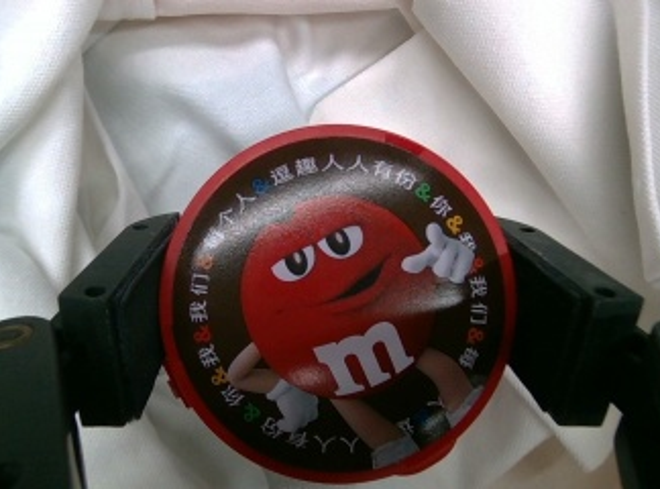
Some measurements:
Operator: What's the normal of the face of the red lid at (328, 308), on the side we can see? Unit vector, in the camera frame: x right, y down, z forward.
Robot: [0.08, -0.01, -1.00]
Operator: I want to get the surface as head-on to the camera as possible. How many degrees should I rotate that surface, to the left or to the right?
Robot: turn it 4 degrees to the left
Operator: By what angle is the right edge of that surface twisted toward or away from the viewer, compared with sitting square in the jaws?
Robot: 1 degree away from the viewer
